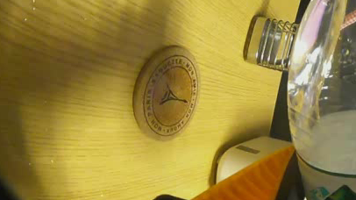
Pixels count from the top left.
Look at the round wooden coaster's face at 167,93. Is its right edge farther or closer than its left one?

Farther.

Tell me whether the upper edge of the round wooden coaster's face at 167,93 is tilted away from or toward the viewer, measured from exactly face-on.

Toward the viewer.

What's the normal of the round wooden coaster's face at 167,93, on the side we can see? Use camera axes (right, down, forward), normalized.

[0.78, 0.17, -0.60]

